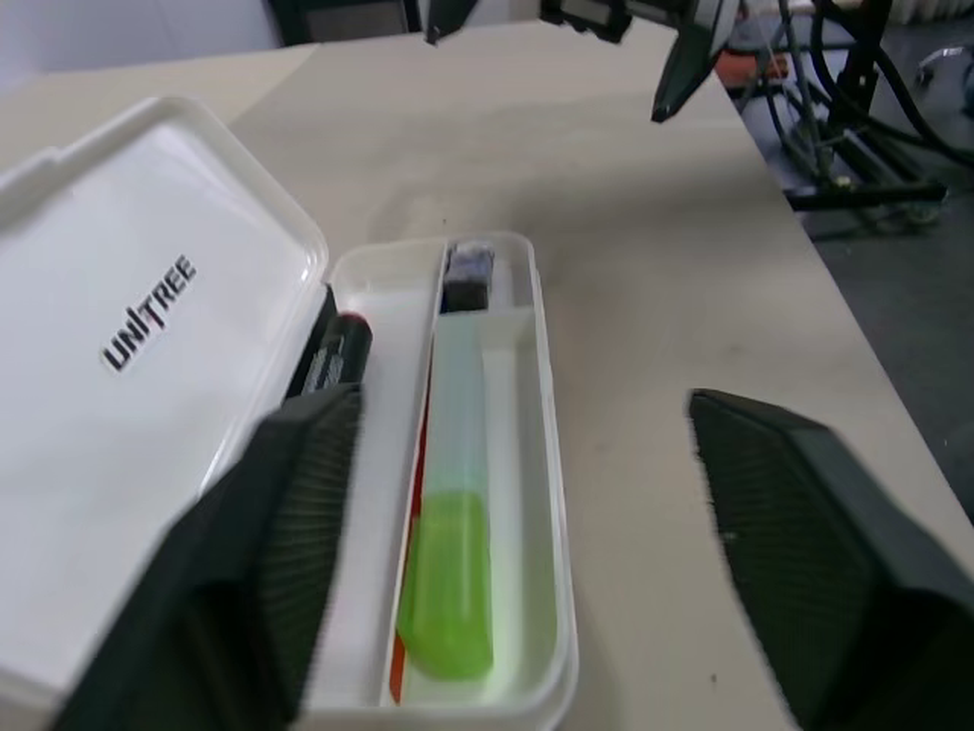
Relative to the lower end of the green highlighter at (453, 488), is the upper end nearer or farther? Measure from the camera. Farther
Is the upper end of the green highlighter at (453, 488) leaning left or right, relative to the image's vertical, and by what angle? 3 deg right
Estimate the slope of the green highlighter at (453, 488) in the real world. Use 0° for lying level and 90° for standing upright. 3 deg
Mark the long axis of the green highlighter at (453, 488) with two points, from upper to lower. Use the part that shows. (462, 315) and (443, 679)
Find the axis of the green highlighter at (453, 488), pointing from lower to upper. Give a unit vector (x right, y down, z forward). (0.00, -0.61, 0.79)
